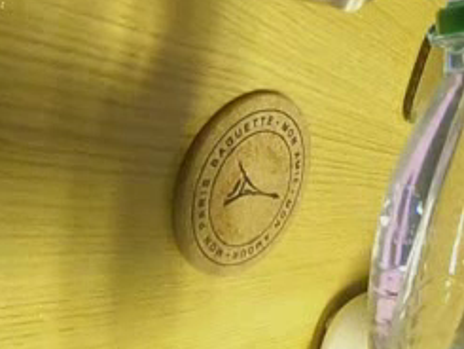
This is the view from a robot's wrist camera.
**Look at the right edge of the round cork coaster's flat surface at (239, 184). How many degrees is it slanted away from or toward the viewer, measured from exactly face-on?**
away by 48°

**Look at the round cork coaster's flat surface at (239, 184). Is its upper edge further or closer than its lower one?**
closer

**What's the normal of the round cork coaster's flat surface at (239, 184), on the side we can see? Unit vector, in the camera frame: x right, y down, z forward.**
(0.73, 0.16, -0.67)

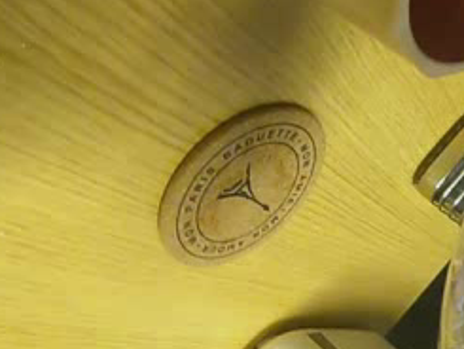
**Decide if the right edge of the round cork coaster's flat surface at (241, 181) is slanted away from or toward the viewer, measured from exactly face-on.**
away

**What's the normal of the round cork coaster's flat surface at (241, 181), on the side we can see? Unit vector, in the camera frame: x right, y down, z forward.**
(0.61, 0.44, -0.66)

